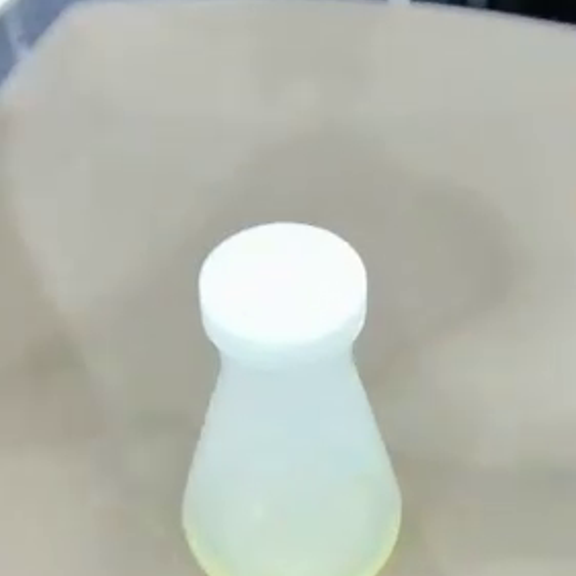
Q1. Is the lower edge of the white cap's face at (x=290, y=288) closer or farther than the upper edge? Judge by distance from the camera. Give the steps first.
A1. Normal (right, down, forward): (0.01, -0.61, -0.79)
Result: Closer

